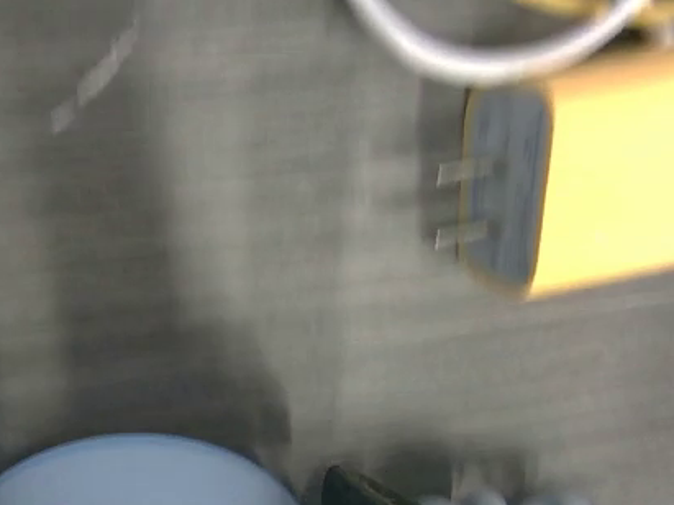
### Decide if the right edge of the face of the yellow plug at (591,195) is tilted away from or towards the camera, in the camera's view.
away

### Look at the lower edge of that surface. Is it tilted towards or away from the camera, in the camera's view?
away

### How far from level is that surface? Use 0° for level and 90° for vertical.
1°

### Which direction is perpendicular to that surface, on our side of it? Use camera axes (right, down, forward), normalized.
x=0.39, y=0.26, z=-0.88

